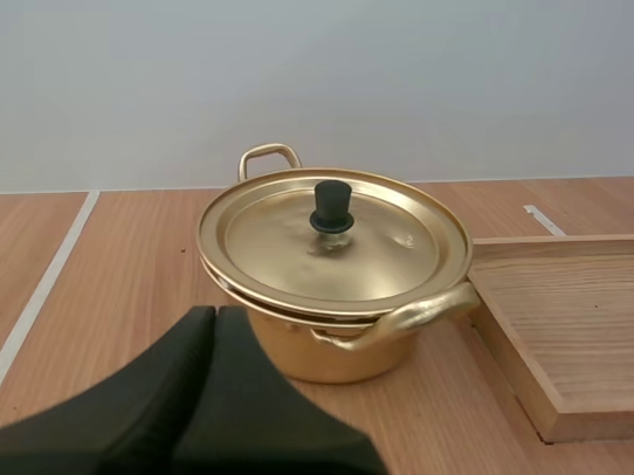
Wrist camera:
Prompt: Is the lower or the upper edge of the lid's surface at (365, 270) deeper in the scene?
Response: the upper edge

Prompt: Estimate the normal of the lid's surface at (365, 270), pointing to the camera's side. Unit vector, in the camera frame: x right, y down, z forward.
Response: [0.04, -0.84, -0.54]

